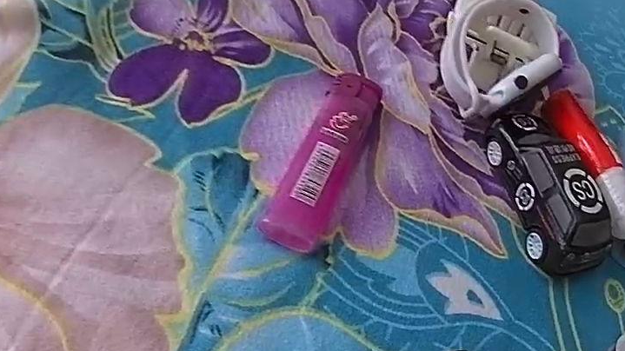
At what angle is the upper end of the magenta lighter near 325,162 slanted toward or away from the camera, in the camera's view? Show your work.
Ends: upper 363,77; lower 284,246
Axis, lower to upper (right, down, forward): (0.36, -0.73, 0.58)
Result: away from the camera by 39°
